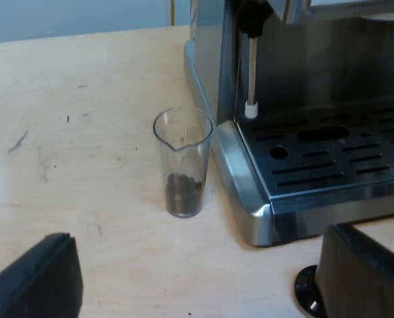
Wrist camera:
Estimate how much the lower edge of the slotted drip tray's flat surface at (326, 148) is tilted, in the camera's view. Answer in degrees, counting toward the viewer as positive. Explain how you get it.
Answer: Normal (right, down, forward): [0.03, -0.68, -0.73]
Result: 46
